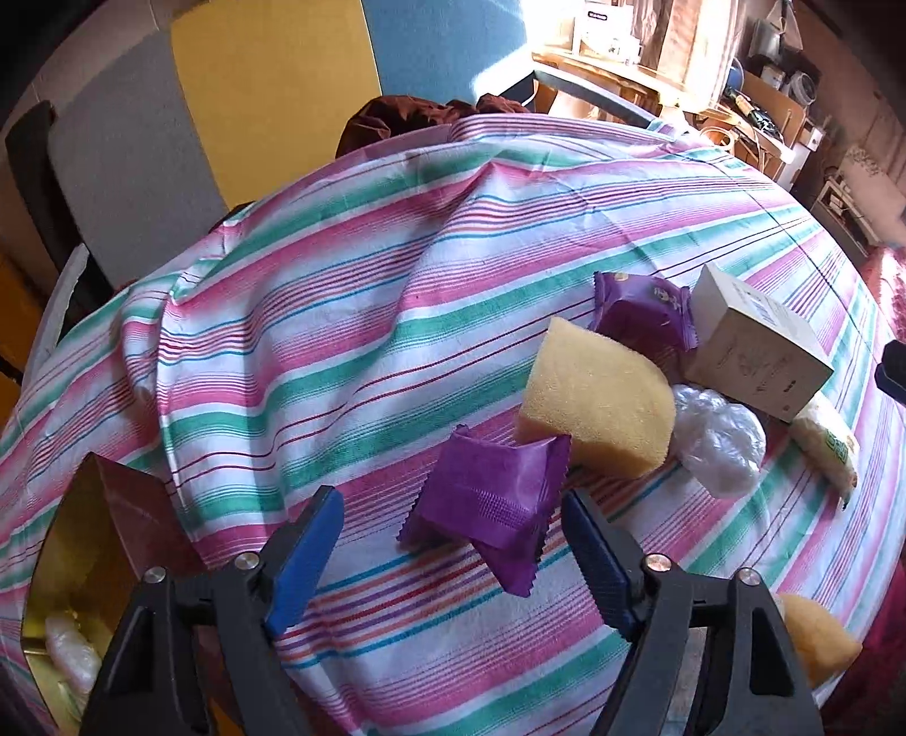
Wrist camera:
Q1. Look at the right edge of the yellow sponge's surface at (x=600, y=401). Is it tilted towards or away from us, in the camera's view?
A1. Away.

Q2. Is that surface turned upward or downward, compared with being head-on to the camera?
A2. Up.

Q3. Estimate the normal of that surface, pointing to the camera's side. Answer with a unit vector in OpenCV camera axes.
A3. (0.14, -0.56, -0.82)

